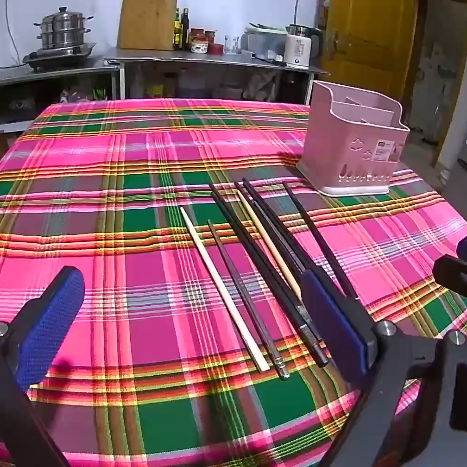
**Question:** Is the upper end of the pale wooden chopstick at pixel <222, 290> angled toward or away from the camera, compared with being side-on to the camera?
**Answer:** Away.

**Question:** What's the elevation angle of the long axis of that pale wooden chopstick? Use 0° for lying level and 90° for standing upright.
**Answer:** 0°.

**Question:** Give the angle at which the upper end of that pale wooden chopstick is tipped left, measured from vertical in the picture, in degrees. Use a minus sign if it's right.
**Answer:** 27

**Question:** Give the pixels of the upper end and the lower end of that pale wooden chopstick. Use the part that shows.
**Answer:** <180, 206> and <265, 371>

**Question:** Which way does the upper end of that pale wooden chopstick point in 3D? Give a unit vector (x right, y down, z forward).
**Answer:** x=-0.43, y=-0.66, z=0.61

